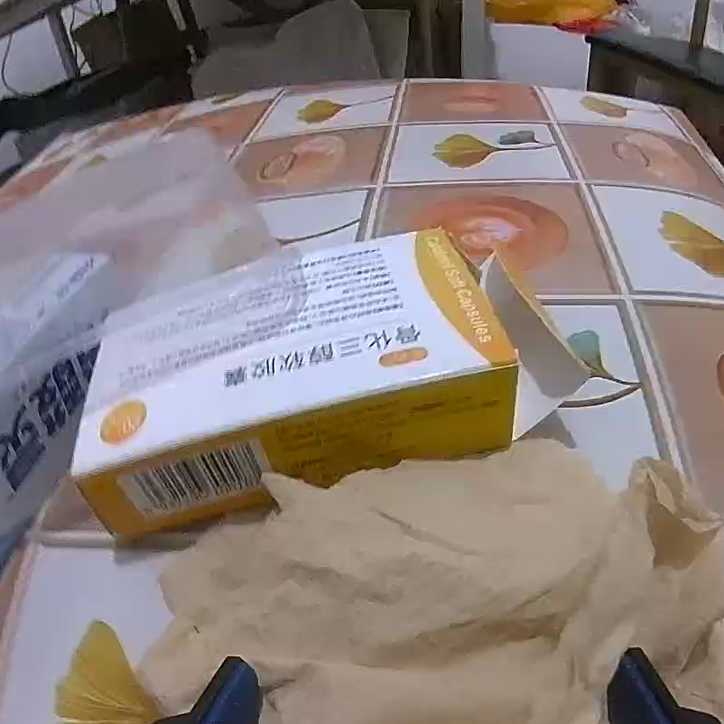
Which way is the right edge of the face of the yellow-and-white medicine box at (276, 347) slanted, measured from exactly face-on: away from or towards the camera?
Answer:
towards the camera
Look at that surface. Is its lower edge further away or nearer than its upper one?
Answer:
nearer
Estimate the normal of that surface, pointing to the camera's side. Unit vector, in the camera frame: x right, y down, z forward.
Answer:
(-0.13, -0.71, -0.69)
